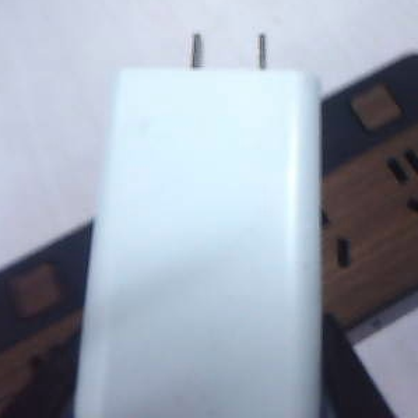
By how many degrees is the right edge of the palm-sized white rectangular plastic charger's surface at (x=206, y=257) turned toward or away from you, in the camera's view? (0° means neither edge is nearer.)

Toward by 9°.

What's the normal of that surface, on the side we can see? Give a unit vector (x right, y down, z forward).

[-0.15, -0.19, -0.97]

